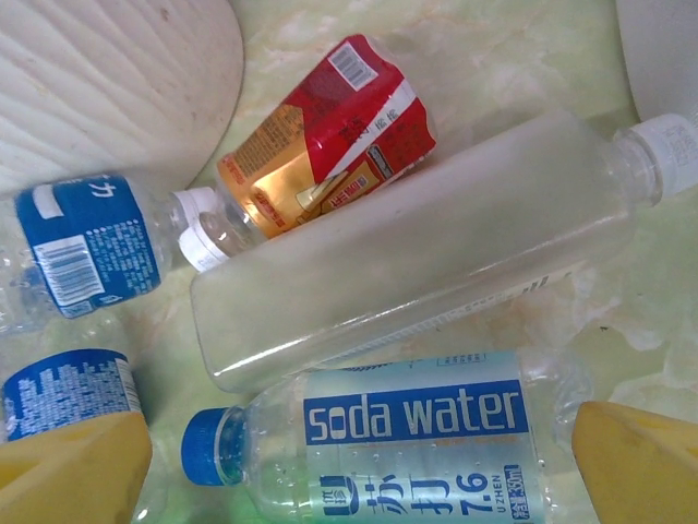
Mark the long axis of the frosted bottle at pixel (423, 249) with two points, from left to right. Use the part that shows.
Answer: (198, 347) and (695, 129)
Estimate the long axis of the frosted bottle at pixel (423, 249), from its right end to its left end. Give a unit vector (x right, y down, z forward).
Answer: (-0.90, 0.40, 0.19)
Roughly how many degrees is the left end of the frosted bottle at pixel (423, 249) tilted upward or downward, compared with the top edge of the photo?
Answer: 24 degrees down
